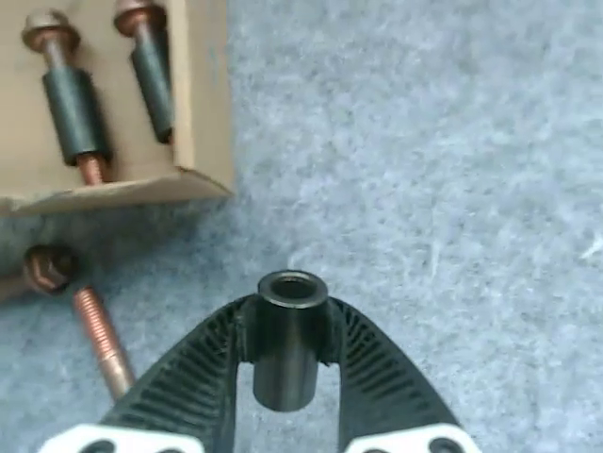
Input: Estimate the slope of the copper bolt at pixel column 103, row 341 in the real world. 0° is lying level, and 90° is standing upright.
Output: 2 deg
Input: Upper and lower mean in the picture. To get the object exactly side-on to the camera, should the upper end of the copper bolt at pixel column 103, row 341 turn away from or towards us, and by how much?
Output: turn it towards us by 7 deg
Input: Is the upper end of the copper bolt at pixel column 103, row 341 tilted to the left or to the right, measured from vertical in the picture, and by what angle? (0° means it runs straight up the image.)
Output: to the left by 26 deg
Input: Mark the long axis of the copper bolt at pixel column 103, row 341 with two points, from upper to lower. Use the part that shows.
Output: column 79, row 289 and column 128, row 393
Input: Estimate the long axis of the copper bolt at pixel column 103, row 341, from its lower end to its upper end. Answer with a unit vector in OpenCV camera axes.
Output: (-0.49, -0.86, 0.14)
